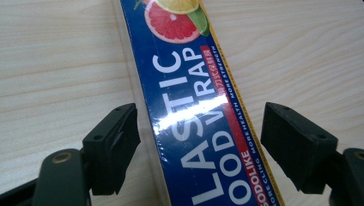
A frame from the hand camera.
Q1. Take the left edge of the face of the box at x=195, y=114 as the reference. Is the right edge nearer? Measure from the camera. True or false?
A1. False

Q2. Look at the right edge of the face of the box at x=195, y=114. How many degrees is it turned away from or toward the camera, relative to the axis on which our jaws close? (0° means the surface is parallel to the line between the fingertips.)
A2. Away from the camera by 11°

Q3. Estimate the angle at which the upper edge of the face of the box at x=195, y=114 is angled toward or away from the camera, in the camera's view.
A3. Away from the camera by 17°

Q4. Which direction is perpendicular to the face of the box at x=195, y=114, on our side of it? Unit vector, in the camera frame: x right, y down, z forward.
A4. [0.18, -0.33, -0.92]

